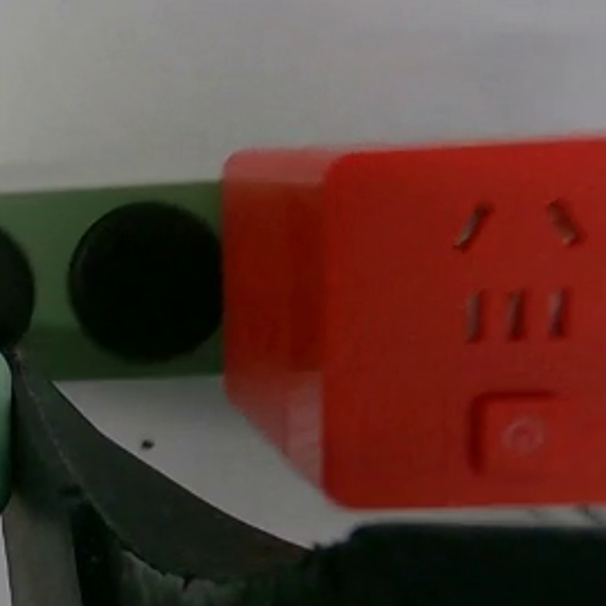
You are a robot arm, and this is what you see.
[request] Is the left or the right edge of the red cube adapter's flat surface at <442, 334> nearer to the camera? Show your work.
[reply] Normal (right, down, forward): x=0.30, y=0.05, z=-0.95
Result: left
